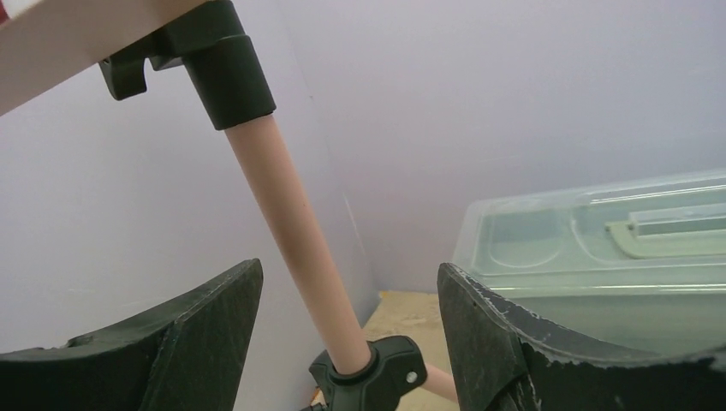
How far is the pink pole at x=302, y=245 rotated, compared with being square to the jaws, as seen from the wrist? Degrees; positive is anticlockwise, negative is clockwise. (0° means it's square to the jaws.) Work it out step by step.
Ends: upper x=249, y=121; lower x=357, y=371
Axis, lower to upper (right, down, forward): [-0.31, -0.89, -0.35]
Fingers: [0.01, -0.74, 0.67]
Result: 20
